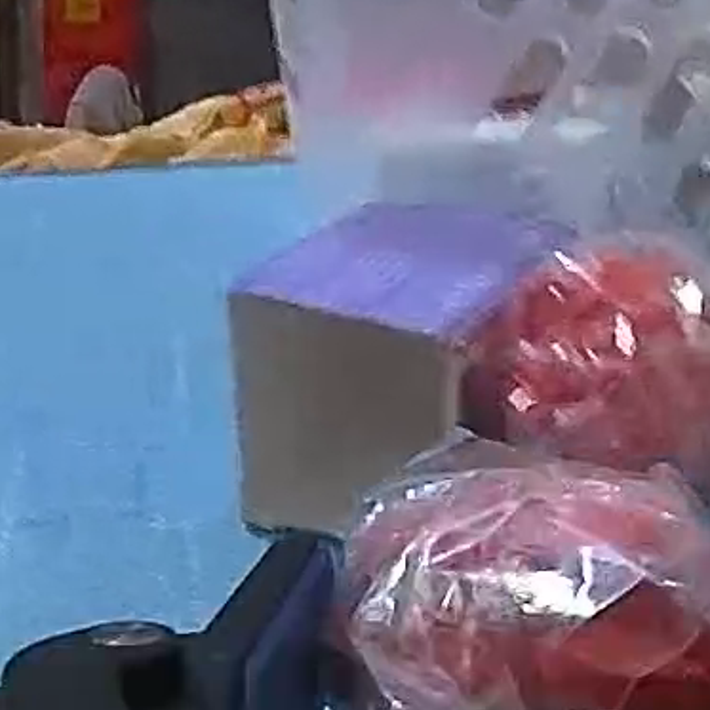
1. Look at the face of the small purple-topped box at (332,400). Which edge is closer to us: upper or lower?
upper
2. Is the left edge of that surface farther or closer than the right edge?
farther
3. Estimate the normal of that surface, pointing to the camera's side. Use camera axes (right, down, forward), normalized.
[-0.57, 0.30, -0.76]
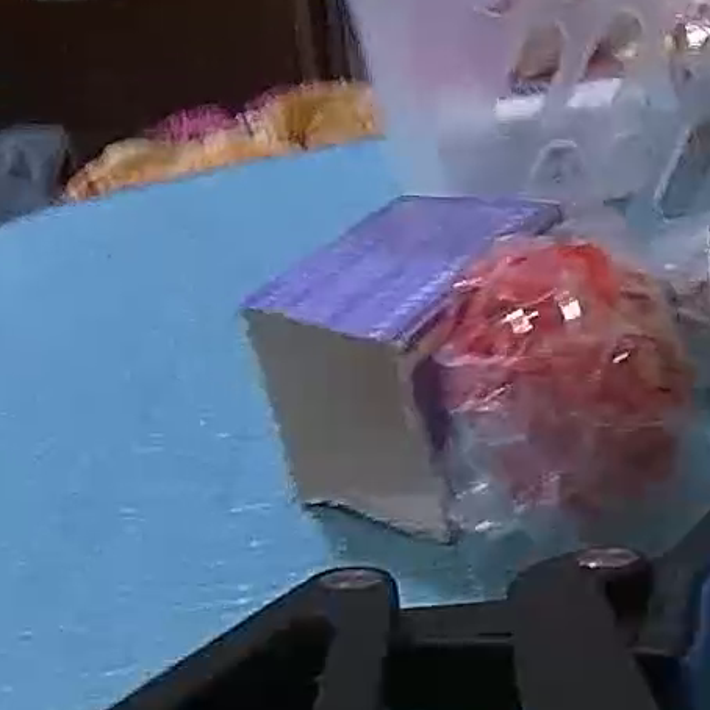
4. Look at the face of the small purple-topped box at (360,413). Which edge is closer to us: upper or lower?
upper
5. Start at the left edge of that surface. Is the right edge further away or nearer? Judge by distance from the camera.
nearer
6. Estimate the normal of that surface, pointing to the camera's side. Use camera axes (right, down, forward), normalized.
[-0.70, 0.48, -0.52]
